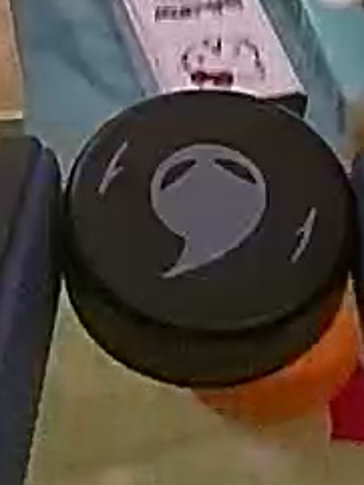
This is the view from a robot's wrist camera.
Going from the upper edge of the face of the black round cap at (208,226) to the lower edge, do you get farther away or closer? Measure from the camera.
Closer
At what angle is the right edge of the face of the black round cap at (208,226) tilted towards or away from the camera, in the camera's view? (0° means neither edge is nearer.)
0 deg
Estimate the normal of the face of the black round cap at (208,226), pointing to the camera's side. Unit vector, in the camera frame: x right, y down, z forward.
x=-0.01, y=-0.48, z=-0.88
